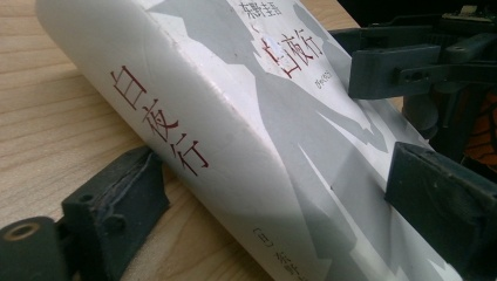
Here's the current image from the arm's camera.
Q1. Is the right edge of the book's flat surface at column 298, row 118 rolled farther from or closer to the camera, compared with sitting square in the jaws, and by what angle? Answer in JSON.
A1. {"direction": "farther", "degrees": 35}

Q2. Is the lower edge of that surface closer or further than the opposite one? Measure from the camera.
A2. closer

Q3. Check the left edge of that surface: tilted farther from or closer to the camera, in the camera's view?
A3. closer

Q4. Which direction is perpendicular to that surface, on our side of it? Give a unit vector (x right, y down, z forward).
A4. (0.58, -0.43, -0.69)

